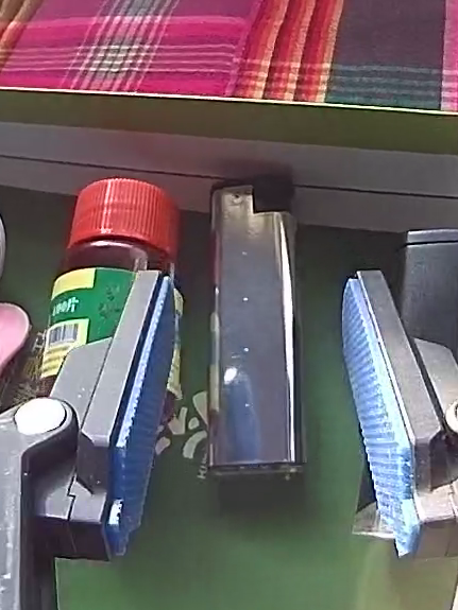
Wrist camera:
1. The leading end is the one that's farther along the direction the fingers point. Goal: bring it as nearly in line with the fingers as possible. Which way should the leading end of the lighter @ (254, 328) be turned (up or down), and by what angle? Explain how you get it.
Ends: upper (252, 175); lower (257, 479)
Axis, lower to upper (right, down, forward): (0.00, -0.92, 0.38)
Fingers: (0.03, -0.51, 0.86)
Result: Turn it 37° down
